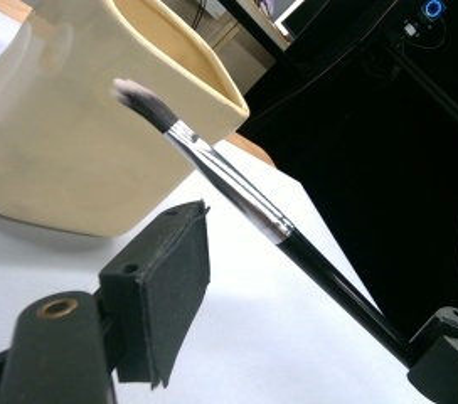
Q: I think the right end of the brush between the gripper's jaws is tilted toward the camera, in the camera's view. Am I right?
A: nope
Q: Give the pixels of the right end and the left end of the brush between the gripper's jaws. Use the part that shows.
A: [416, 361] and [118, 76]
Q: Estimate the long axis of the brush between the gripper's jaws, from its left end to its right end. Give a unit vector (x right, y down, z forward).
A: [0.71, 0.67, 0.21]
